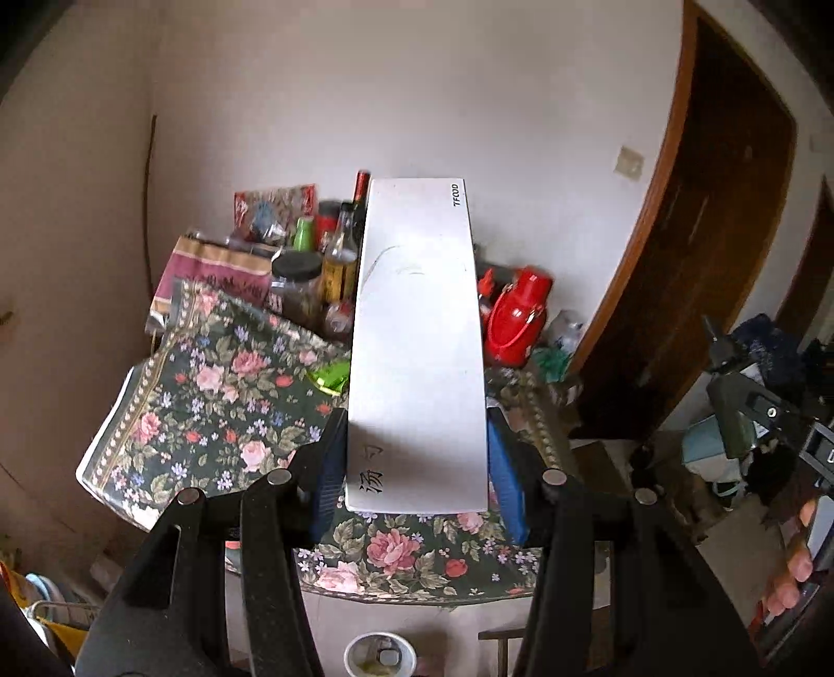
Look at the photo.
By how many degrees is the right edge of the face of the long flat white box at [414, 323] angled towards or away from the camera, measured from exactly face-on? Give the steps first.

Normal (right, down, forward): x=-0.03, y=-0.36, z=-0.93
Result: 2 deg towards the camera.

